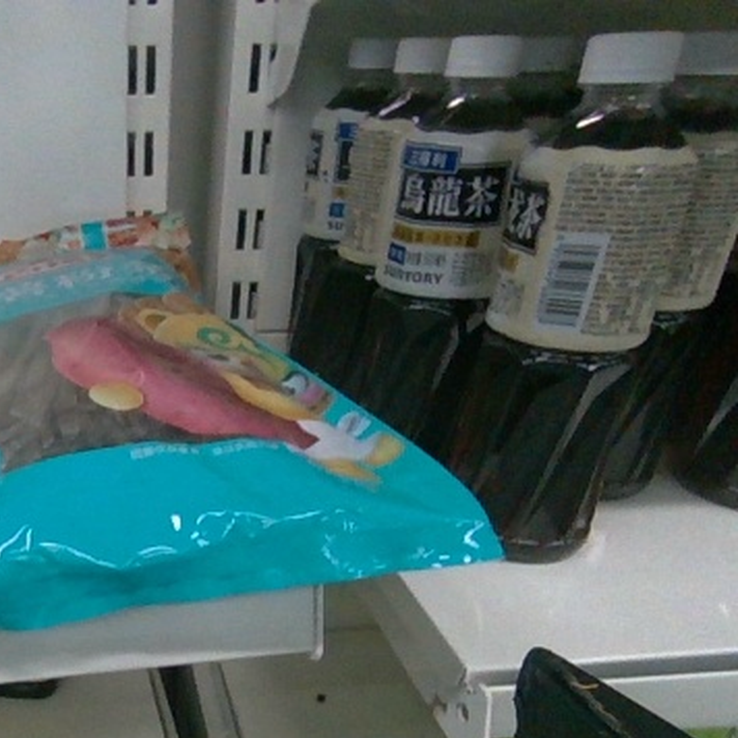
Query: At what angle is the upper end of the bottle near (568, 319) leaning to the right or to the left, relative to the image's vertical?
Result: right by 14 degrees
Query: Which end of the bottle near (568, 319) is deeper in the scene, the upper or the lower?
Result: lower
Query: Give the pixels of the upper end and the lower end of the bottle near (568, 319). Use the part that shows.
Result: (641, 34) and (507, 558)
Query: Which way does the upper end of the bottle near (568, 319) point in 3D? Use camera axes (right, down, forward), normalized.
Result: [0.11, -0.95, -0.28]
